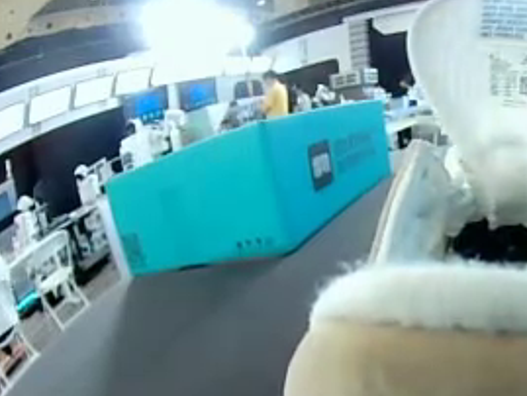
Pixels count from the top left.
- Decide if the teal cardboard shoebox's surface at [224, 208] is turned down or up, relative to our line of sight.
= down
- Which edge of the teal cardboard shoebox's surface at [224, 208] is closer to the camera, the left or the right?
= right
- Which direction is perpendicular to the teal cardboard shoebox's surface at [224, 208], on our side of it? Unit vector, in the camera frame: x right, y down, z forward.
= (-0.52, 0.30, -0.80)
